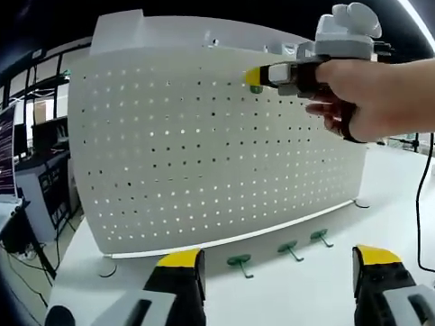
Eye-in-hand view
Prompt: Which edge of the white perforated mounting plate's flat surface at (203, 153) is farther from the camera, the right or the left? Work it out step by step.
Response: Normal (right, down, forward): [0.24, 0.25, -0.94]
Result: The right edge

